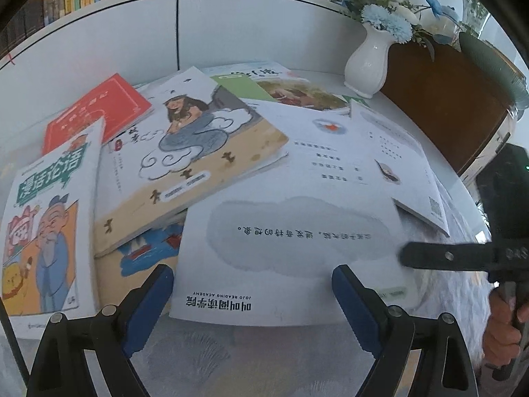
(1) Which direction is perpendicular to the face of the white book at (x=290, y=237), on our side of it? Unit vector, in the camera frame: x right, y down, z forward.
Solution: [0.17, -0.54, -0.82]
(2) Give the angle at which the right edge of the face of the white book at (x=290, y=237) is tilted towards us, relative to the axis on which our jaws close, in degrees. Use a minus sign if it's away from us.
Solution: -6
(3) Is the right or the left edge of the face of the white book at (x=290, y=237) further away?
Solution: Right.
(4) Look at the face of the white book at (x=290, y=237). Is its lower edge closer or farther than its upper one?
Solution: Closer.
